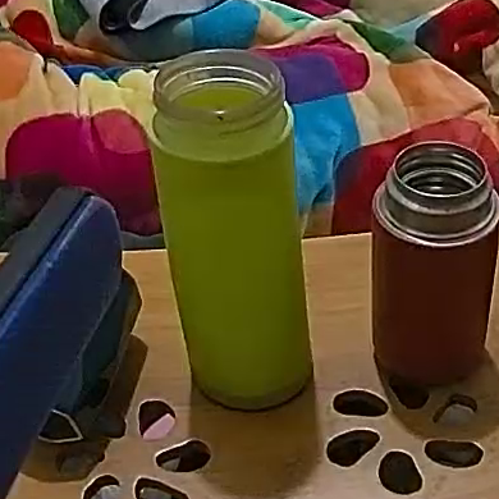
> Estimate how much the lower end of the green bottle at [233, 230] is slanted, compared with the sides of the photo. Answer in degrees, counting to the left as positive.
-7
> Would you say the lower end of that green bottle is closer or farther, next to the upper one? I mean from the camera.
Farther.
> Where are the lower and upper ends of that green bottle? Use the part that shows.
[261, 408] and [215, 50]
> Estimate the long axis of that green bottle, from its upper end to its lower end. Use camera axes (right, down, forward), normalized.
x=0.08, y=0.78, z=0.62
